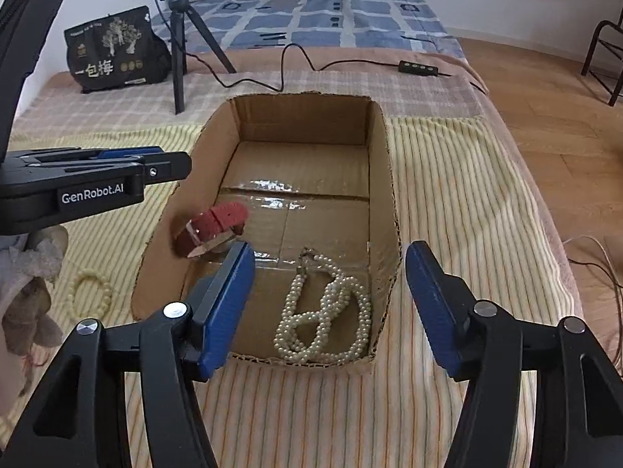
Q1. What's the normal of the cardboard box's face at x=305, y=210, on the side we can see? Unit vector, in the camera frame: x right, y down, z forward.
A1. (-0.05, -0.55, -0.84)

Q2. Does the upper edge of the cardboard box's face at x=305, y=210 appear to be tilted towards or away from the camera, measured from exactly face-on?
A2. away

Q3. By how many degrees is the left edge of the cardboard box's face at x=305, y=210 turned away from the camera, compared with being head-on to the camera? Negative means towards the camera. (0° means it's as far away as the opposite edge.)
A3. 4

